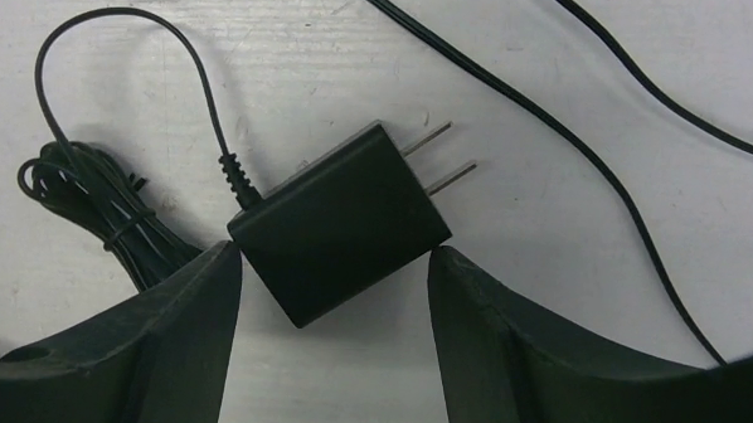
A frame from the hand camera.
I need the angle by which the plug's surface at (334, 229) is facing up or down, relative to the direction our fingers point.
40 deg up.

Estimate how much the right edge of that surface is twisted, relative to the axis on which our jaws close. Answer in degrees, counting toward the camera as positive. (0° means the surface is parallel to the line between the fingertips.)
-1

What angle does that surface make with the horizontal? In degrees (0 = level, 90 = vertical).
4 deg.

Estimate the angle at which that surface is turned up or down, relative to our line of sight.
14 deg down.

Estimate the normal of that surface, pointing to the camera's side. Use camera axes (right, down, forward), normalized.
[0.09, 0.21, -0.97]

